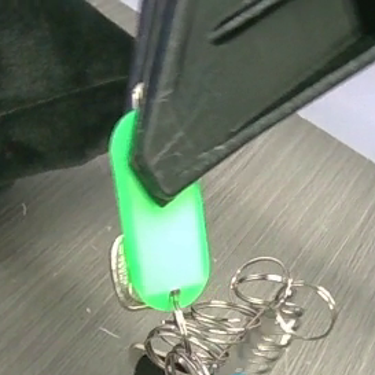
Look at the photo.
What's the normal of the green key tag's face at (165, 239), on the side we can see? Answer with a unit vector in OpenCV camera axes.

x=0.45, y=-0.04, z=-0.89

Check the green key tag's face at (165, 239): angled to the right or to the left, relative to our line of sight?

Right.

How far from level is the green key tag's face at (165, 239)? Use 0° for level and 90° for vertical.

43°.

